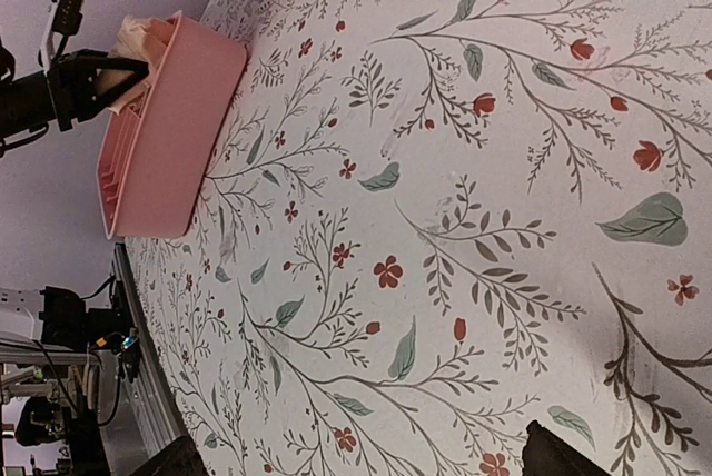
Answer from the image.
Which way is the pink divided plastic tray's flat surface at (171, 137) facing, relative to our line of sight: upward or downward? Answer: down
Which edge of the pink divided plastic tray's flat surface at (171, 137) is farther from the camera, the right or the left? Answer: right
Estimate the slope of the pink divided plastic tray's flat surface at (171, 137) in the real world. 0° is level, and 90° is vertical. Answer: 85 deg
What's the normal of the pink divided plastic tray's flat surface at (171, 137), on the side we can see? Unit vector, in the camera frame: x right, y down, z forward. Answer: (0.68, 0.42, -0.60)
